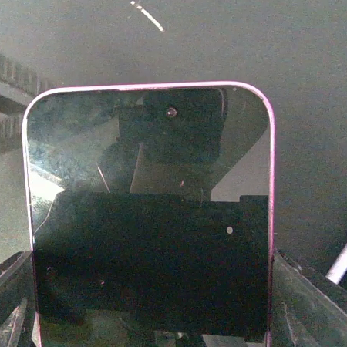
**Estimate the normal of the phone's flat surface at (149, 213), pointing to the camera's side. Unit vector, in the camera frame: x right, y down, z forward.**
[-0.01, 0.08, -1.00]

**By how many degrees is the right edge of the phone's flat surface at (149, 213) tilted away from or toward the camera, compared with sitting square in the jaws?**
6° toward.

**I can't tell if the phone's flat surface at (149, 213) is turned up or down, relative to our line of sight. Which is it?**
Down.

